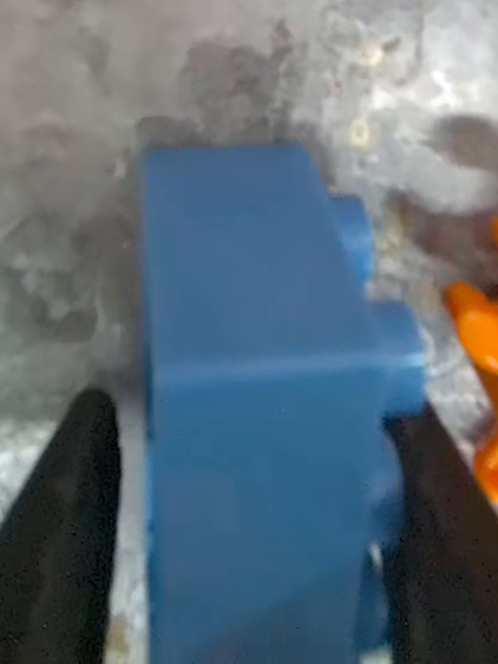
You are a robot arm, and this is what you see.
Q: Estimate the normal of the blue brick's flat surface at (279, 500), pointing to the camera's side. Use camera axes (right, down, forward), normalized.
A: [0.14, 0.66, -0.74]
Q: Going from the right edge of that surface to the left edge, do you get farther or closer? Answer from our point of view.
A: Closer
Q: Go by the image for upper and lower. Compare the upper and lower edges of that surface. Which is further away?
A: Lower
